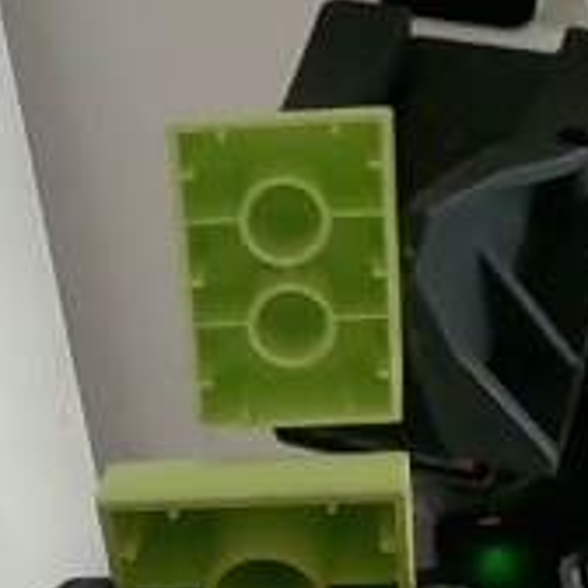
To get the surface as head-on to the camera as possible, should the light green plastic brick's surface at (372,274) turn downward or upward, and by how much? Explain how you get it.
Normal (right, down, forward): [-0.09, 0.18, -0.98]
Result: turn it 10° up
